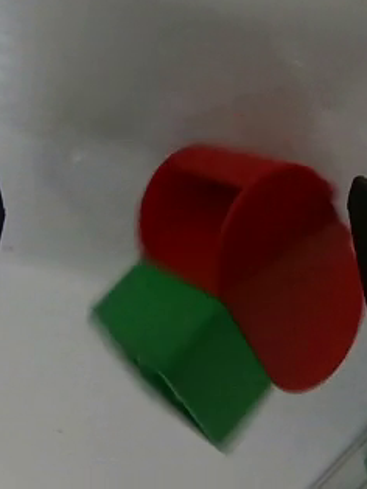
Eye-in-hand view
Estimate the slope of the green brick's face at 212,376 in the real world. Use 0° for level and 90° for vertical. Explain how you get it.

Normal (right, down, forward): [0.50, 0.28, -0.82]
Up: [0.02, 0.65, -0.76]
Result: 35°.

